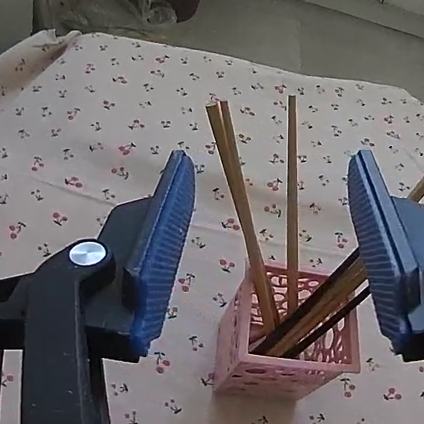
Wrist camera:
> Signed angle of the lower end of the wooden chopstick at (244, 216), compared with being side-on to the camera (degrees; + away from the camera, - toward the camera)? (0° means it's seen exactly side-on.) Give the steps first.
Ends: lower (274, 329); upper (216, 102)
Axis, upper to lower (right, down, forward): (0.23, 0.87, 0.43)
Result: 29
